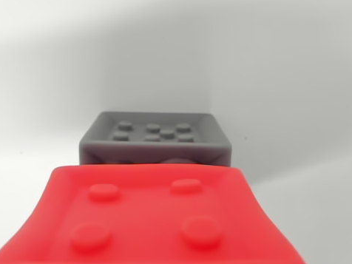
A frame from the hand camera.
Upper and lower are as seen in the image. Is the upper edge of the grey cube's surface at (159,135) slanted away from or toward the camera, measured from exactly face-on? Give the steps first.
Normal (right, down, forward): (0.01, -0.97, -0.26)
Result: away
